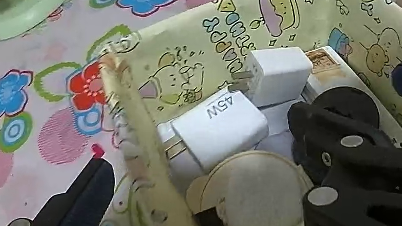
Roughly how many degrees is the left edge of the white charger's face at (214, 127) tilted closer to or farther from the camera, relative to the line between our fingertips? Farther by 5 deg.
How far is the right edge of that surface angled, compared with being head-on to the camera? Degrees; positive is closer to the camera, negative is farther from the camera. 7
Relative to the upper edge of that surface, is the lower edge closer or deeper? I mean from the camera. Closer.
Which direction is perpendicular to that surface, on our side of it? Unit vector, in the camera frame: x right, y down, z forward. [-0.15, -0.52, -0.84]
